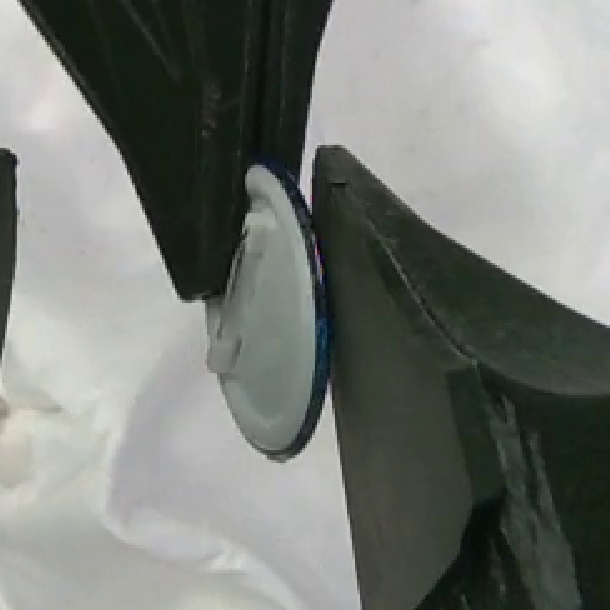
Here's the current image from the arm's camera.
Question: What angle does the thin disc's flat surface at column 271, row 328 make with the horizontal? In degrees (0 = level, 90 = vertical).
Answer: 45 degrees

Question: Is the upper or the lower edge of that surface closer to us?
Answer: Upper

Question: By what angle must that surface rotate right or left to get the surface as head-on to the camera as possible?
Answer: Turn it 60 degrees right

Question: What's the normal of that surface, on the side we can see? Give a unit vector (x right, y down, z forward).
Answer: (-0.84, 0.12, -0.53)

